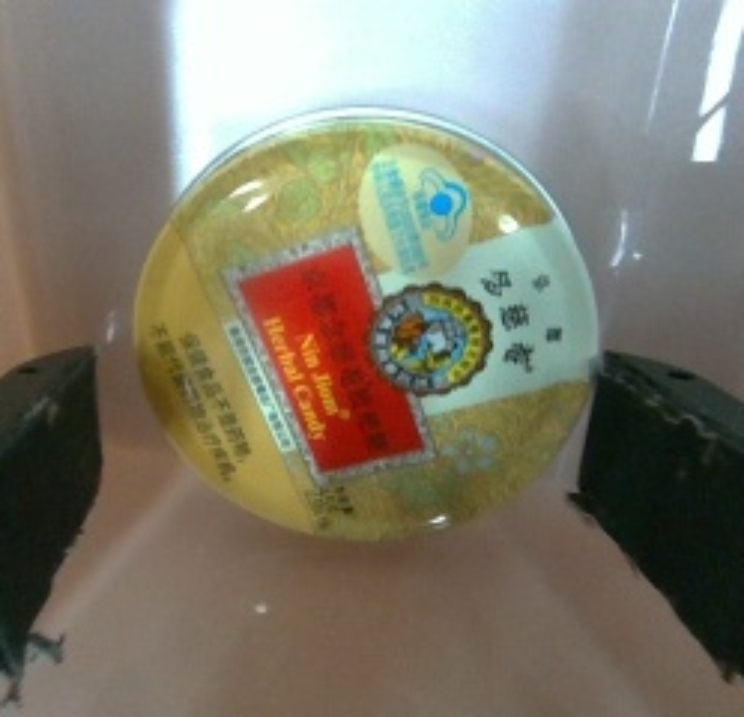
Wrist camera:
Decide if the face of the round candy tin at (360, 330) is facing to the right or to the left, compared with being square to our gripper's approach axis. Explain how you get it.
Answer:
Normal (right, down, forward): [0.00, 0.43, -0.90]
Fingers: [-0.14, -0.31, 0.94]
Result: to the left
